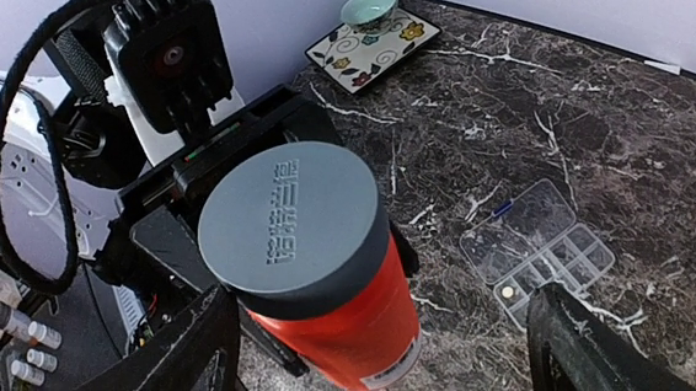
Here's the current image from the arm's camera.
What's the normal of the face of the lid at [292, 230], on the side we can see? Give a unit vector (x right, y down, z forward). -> [-0.25, -0.64, -0.72]
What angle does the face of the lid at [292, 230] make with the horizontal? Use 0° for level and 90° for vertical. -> 10°
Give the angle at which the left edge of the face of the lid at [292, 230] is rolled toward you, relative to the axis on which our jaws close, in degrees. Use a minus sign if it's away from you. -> -11
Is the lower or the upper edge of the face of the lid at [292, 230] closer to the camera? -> lower
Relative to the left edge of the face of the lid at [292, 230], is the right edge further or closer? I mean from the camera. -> closer
